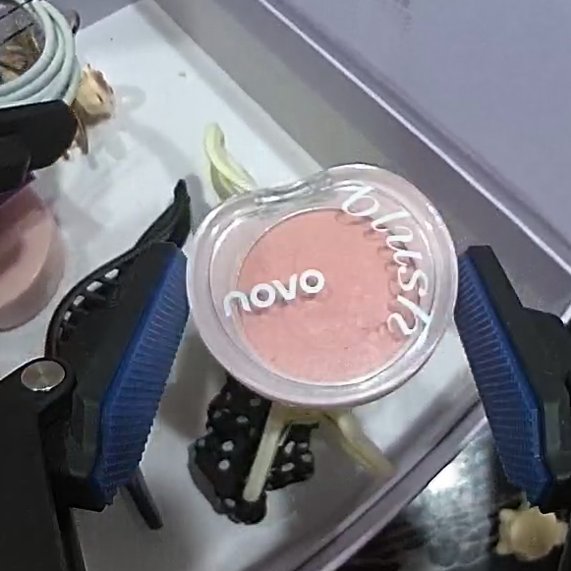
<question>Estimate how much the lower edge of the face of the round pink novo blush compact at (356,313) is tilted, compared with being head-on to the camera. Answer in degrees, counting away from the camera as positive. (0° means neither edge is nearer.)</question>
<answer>-14</answer>
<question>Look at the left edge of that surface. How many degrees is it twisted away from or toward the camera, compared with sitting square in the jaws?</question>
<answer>4° away.</answer>
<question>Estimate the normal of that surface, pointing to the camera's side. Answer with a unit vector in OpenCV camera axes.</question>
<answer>[-0.12, -0.29, -0.95]</answer>
